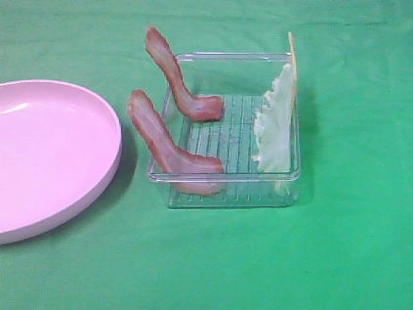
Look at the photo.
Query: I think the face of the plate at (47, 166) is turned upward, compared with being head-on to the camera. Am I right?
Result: yes
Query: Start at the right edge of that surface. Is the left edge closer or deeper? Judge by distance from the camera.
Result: deeper
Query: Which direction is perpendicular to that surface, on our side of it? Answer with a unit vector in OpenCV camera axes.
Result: x=-0.14, y=-0.71, z=-0.69
